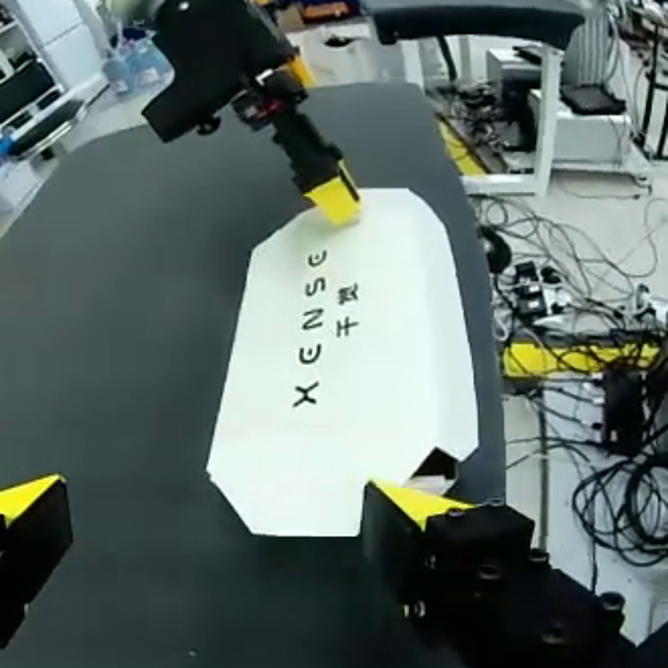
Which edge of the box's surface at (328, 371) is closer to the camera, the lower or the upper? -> Lower.
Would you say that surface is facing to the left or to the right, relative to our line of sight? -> Left.
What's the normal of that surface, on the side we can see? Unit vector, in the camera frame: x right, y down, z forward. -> (-0.45, -0.52, -0.72)
